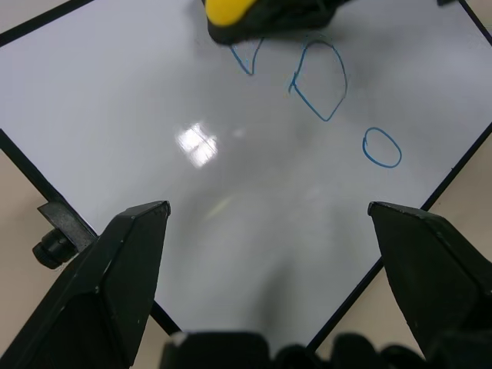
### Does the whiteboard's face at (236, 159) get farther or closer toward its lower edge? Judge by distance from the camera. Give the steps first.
Normal (right, down, forward): [0.27, -0.16, -0.95]
Result: Closer

